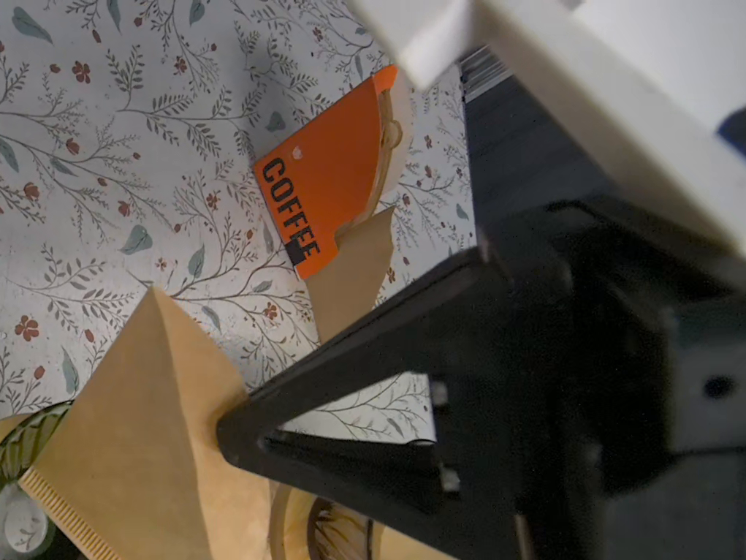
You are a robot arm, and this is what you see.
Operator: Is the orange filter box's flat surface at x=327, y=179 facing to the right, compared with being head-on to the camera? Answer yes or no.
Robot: No.
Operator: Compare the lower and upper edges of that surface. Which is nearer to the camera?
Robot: The upper edge.
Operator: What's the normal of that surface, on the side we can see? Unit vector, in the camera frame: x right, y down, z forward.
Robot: (-0.33, 0.32, -0.89)
